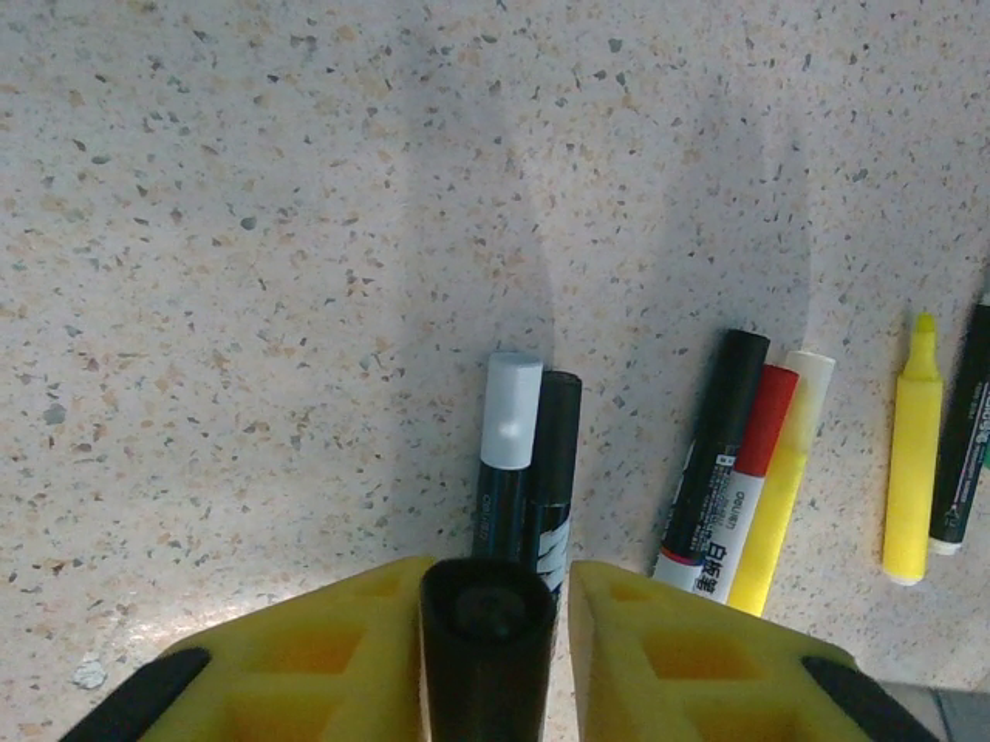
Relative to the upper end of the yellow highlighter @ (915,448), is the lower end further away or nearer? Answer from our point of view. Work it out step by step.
Ends: lower (902,584); upper (926,314)
Axis, upper to lower (right, down, forward): [0.13, 0.95, 0.30]
Result: Further away

